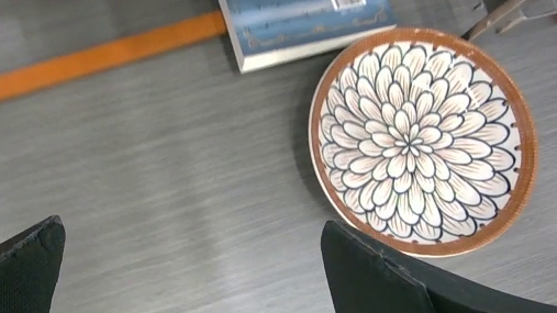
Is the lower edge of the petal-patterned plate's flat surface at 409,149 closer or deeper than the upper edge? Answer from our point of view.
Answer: closer
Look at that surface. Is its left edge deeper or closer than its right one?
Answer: closer
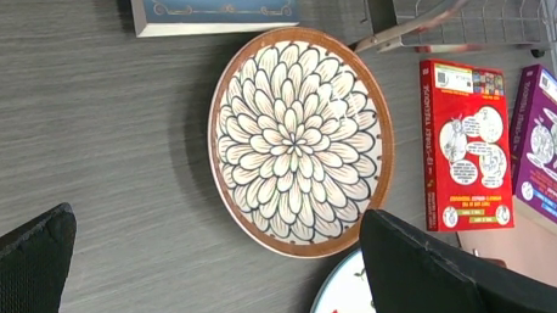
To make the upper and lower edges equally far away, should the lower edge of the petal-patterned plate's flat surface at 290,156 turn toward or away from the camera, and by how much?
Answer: turn it away from the camera by 8 deg
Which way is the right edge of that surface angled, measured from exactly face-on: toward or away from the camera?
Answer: away from the camera
